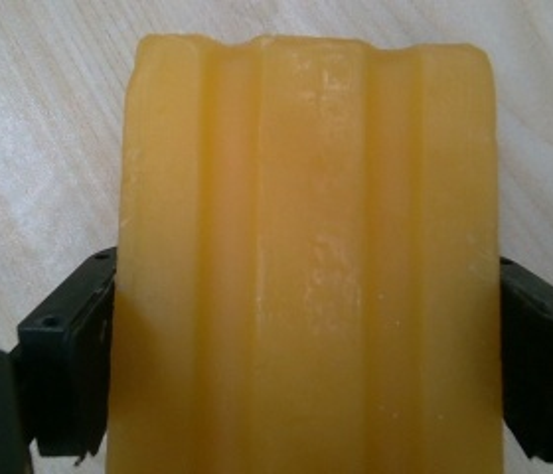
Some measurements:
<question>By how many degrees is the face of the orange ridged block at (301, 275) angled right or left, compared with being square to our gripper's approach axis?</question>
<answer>0°.</answer>
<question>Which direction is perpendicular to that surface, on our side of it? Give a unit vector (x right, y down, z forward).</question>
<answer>x=0.07, y=-0.08, z=-0.99</answer>
